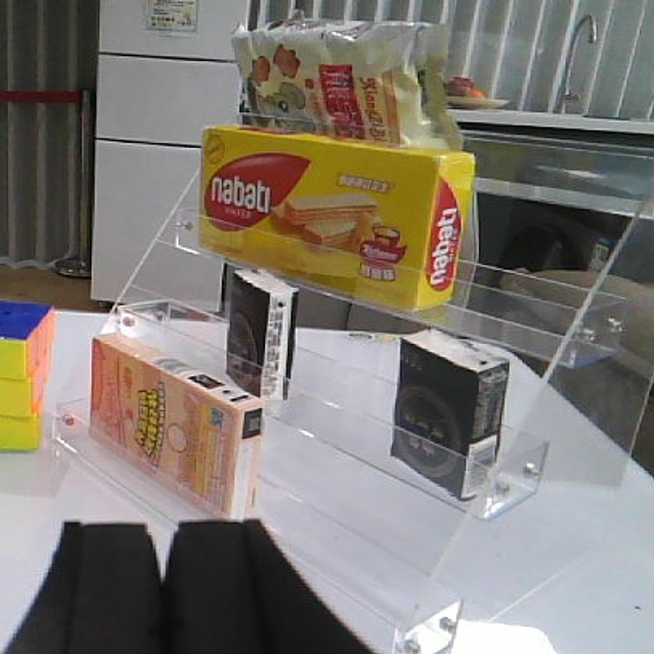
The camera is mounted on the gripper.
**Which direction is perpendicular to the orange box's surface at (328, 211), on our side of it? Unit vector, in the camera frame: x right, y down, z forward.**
x=-0.63, y=0.17, z=-0.76

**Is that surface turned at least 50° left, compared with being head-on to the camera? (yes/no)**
No

